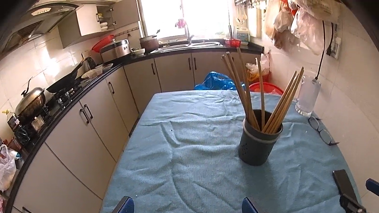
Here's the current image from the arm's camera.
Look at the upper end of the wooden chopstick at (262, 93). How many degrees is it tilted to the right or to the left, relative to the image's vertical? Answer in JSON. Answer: {"direction": "left", "degrees": 4}
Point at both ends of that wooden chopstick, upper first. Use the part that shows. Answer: (257, 57) and (263, 129)
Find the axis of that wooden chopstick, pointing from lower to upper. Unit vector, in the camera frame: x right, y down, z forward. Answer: x=-0.07, y=-1.00, z=0.04
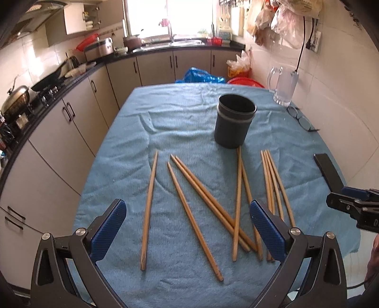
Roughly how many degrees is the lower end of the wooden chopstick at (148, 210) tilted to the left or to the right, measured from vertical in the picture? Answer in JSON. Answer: {"direction": "left", "degrees": 7}
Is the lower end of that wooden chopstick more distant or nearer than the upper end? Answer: nearer
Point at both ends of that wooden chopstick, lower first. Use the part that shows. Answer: (143, 270) and (157, 149)
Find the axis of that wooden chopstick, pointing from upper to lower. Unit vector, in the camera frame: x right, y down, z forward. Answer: x=0.01, y=0.75, z=-0.66
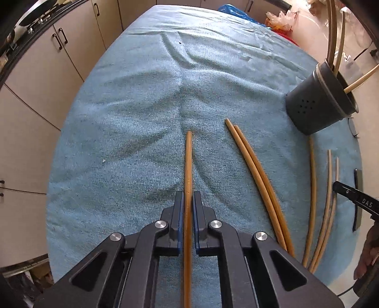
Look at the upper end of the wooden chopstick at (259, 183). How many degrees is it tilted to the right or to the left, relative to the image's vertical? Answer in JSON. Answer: {"direction": "left", "degrees": 24}
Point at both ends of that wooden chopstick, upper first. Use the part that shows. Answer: (226, 119) and (284, 251)
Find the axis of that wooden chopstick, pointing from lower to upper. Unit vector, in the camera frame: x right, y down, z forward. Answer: x=-0.42, y=-0.88, z=0.20
